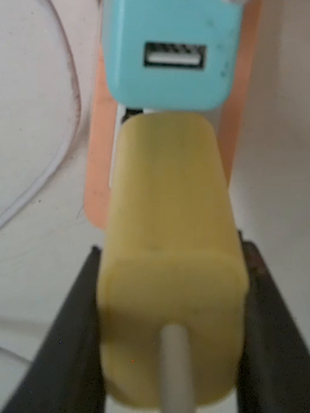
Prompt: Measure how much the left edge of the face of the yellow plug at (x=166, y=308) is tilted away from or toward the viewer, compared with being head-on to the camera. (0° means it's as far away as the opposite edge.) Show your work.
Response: Normal (right, down, forward): x=0.04, y=0.51, z=-0.86
Result: 5 deg toward the viewer

